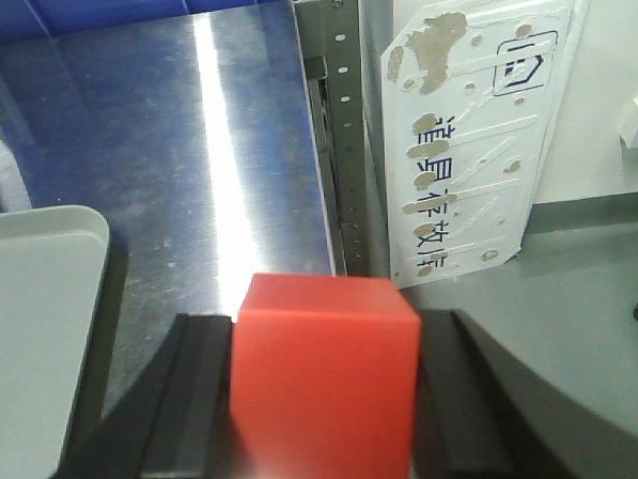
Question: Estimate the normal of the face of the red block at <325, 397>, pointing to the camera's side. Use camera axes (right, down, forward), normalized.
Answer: x=0.07, y=0.17, z=-0.98

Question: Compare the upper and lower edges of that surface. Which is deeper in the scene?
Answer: The lower edge.

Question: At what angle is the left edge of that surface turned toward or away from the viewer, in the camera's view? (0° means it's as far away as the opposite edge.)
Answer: Toward the viewer by 5 degrees.

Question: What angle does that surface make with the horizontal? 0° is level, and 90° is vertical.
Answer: 48 degrees.

